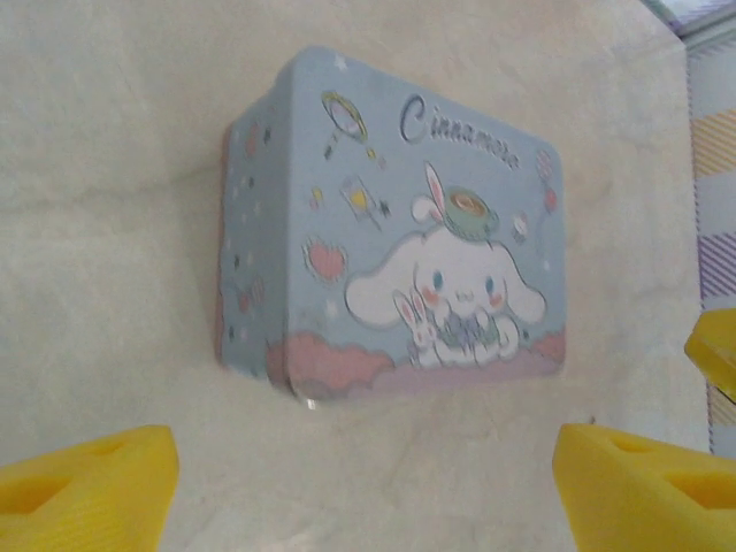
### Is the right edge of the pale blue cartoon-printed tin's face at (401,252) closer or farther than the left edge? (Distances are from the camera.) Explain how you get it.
Normal (right, down, forward): [0.60, -0.06, -0.80]
Result: farther

